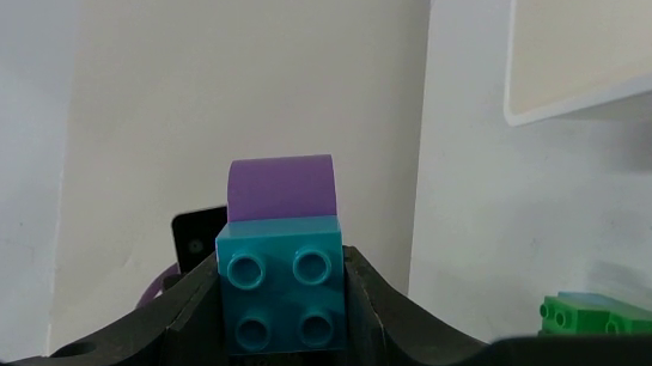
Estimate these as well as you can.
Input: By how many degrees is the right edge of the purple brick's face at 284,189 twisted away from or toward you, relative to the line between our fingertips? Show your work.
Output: Normal (right, down, forward): [0.08, -0.54, -0.84]
Line between the fingertips: [1.00, -0.01, 0.03]
Result: away from me by 3 deg
